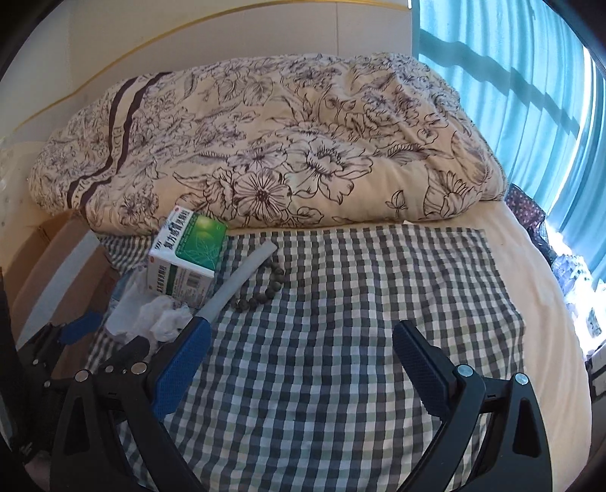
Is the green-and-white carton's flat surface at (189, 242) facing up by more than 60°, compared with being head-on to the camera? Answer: No.
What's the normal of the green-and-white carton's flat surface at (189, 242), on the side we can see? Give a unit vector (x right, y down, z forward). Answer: (0.54, -0.63, -0.55)
